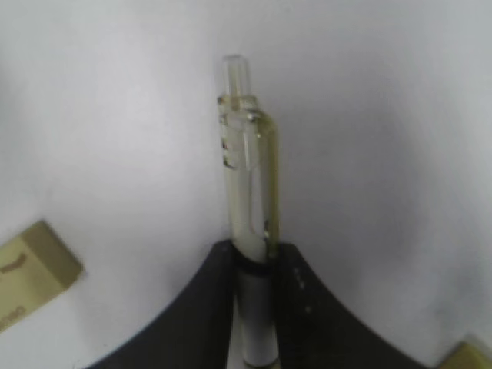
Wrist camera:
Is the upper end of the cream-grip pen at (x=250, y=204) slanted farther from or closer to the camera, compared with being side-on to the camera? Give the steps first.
Ends: upper (x=239, y=54); lower (x=262, y=366)
Axis, lower to upper (right, down, forward): [-0.07, -0.96, -0.28]
Result: closer
